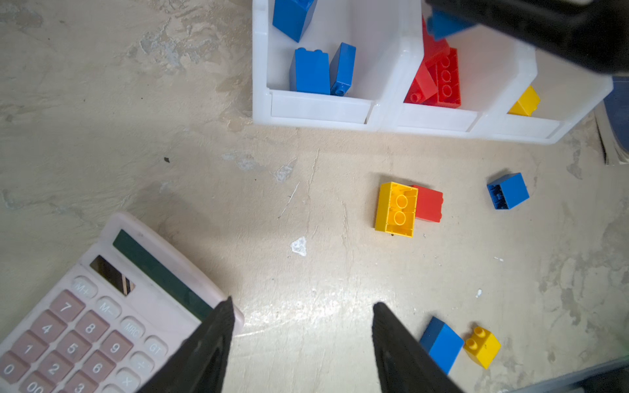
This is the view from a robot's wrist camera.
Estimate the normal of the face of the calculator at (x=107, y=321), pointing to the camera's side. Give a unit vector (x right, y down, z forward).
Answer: x=0.19, y=0.02, z=-0.98
